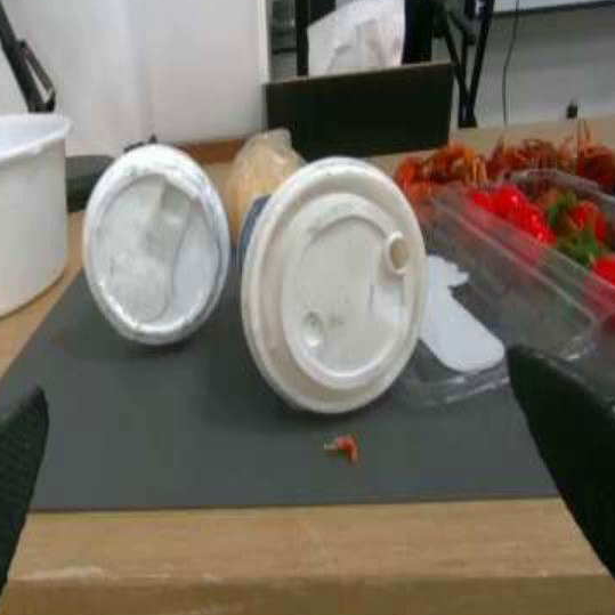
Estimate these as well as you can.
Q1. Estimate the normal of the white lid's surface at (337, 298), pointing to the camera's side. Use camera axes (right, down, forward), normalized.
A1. (0.26, 0.18, -0.95)

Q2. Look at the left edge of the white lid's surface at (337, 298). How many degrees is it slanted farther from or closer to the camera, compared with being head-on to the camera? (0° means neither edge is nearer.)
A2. Closer by 18°.

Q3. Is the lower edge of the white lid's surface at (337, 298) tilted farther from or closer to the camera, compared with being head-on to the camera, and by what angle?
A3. Farther by 10°.

